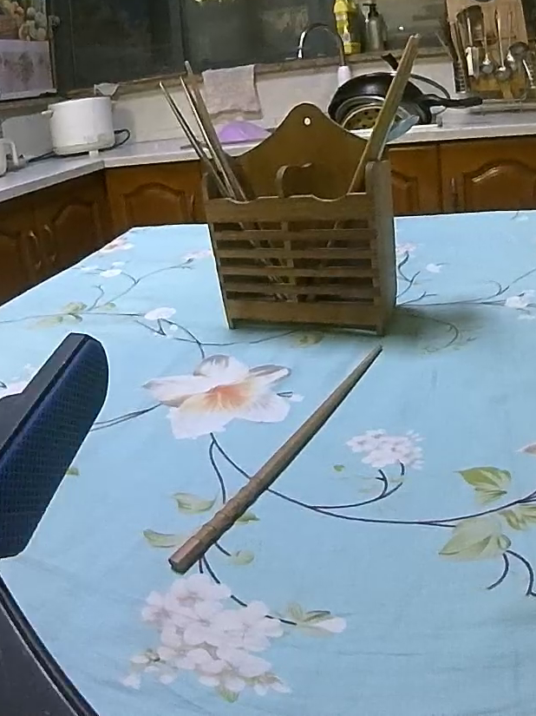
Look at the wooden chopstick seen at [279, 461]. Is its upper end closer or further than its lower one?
Further.
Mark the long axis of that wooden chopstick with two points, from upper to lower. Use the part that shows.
[380, 345] and [173, 569]
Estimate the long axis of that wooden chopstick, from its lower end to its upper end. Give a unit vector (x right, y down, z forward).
[0.54, -0.46, 0.70]
